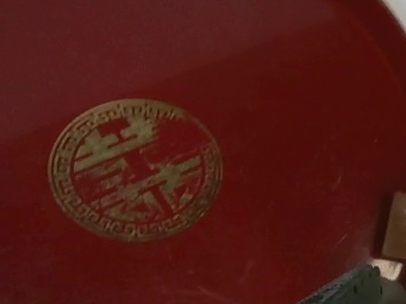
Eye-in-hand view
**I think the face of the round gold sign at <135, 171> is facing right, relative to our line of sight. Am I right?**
No

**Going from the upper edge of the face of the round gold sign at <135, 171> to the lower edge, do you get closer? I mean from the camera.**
Yes

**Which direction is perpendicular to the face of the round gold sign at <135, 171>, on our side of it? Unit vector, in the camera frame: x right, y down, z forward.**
x=-0.10, y=-0.25, z=-0.96

